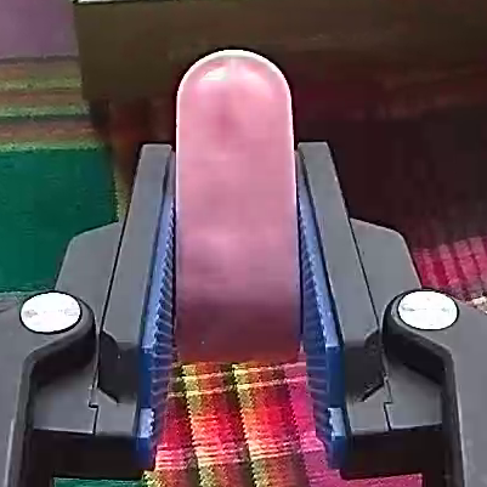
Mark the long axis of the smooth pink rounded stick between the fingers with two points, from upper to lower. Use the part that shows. 238,50 and 232,362
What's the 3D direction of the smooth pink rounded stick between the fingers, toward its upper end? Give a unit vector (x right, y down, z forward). (0.02, -0.99, 0.17)
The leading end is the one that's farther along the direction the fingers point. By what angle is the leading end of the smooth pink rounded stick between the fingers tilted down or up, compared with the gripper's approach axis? 44° up.
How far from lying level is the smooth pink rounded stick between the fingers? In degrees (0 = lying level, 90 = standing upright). 15°.
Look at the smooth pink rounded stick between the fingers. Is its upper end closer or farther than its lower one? Farther.
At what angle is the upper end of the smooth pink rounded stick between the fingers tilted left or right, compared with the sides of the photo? 1° right.
